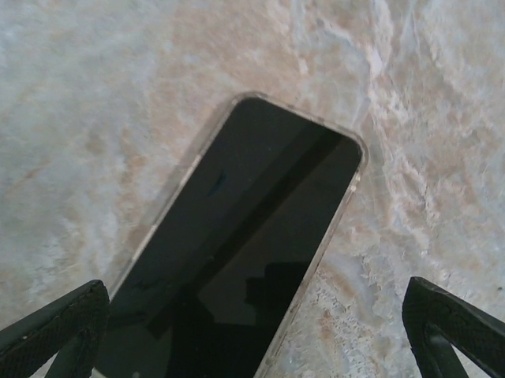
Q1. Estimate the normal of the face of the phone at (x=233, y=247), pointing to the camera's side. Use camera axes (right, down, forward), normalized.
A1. [-0.09, -0.28, -0.96]

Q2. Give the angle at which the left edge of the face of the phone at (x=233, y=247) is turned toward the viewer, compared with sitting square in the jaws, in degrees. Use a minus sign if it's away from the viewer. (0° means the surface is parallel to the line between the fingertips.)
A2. -5

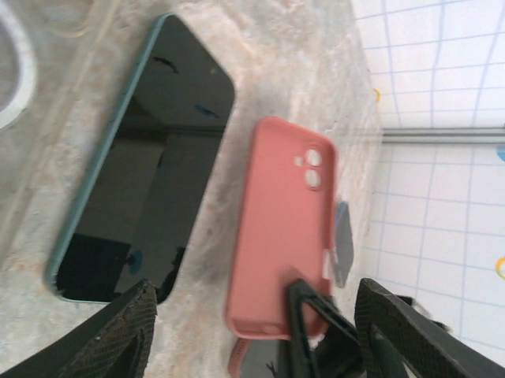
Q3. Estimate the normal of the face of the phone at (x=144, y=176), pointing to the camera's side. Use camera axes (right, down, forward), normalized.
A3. [0.84, 0.11, -0.53]

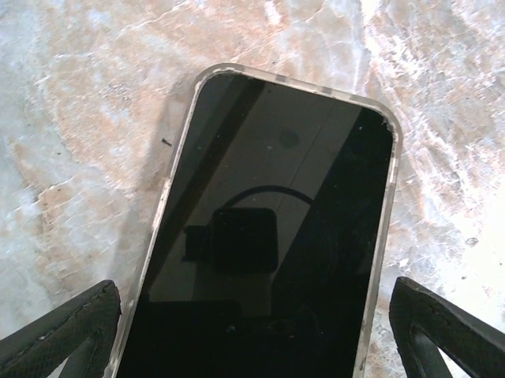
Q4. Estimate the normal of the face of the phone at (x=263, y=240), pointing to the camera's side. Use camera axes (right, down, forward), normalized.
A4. [0.05, -0.10, -0.99]

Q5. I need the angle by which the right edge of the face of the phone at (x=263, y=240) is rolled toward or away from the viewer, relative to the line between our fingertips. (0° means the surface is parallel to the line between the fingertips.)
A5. Away by 3°.

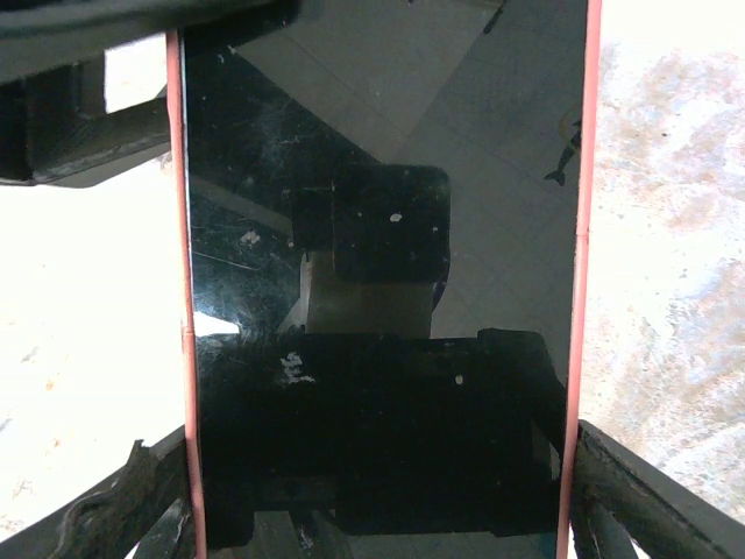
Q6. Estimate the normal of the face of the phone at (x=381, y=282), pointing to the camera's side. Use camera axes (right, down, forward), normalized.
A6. [-0.01, 0.09, -1.00]

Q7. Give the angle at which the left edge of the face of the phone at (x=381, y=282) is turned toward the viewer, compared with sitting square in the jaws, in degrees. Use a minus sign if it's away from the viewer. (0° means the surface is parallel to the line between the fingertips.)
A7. 1

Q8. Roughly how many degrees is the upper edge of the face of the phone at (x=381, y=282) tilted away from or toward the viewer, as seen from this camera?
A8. Toward by 6°.

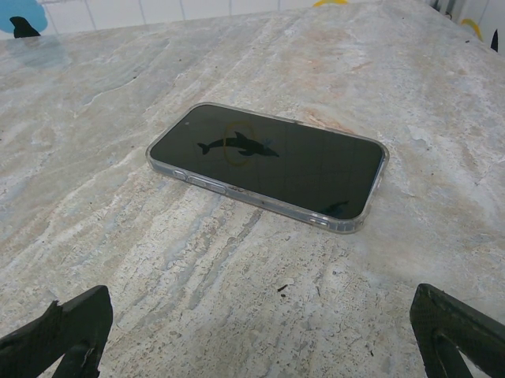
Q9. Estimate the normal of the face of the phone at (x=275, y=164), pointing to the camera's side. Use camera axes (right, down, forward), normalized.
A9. [-0.11, -0.66, -0.74]

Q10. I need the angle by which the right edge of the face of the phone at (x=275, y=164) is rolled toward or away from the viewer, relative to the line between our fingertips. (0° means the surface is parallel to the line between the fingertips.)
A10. Toward by 5°.

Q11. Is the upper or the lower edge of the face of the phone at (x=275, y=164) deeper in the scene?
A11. Upper.

